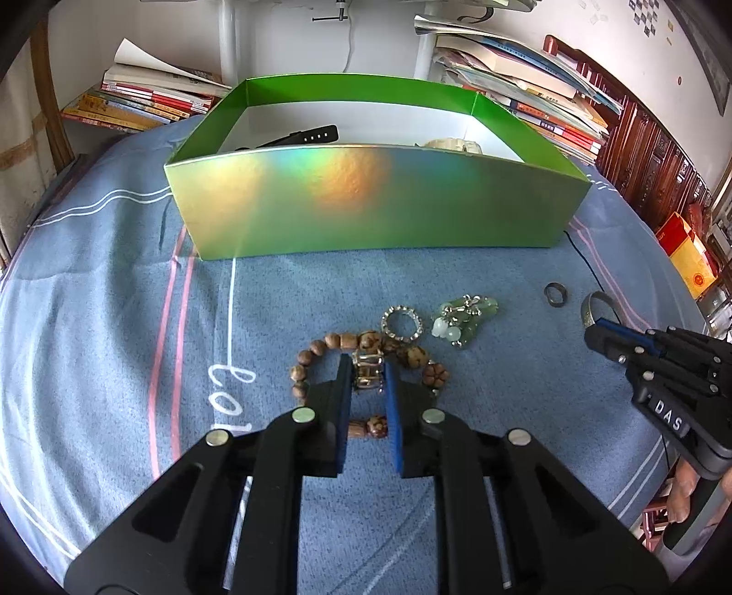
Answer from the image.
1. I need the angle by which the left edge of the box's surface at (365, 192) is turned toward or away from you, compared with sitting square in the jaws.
8 degrees toward me
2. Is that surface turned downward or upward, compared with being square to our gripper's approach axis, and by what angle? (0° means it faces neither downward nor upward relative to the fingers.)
41 degrees downward
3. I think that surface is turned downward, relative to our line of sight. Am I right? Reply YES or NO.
YES
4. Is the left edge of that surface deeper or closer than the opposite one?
closer
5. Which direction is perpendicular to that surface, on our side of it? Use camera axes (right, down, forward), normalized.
(0.15, 0.83, -0.53)
